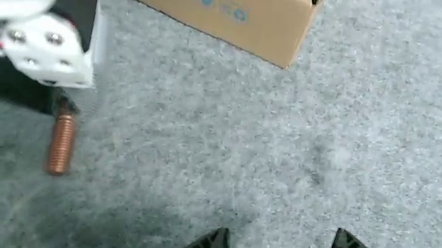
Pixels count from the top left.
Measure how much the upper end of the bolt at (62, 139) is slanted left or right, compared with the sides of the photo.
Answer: 9 degrees right
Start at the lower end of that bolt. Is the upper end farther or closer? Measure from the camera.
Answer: Farther
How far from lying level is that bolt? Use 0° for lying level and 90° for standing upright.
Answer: 20 degrees
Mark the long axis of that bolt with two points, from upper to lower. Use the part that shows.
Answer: (68, 102) and (57, 175)
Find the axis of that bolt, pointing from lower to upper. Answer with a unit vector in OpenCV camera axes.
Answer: x=0.10, y=-0.96, z=0.25
